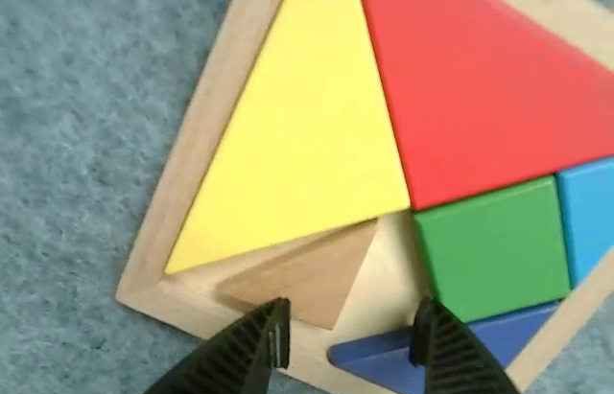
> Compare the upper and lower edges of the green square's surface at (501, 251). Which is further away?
Lower.
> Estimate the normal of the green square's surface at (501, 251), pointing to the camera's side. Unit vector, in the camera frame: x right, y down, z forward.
x=-0.04, y=0.31, z=-0.95
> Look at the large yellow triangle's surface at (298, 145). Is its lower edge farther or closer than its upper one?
Farther.
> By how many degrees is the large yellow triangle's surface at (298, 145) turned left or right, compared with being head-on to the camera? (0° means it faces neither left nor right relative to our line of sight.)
Left by 3 degrees.
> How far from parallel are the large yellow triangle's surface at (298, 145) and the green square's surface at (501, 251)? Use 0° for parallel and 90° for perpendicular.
0 degrees.
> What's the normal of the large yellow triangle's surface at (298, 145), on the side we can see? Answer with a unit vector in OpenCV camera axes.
x=-0.04, y=0.31, z=-0.95
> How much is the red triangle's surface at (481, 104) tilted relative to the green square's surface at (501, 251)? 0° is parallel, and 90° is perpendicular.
1 degree.
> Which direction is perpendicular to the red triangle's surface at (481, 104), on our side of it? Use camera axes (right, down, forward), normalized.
x=-0.05, y=0.29, z=-0.96
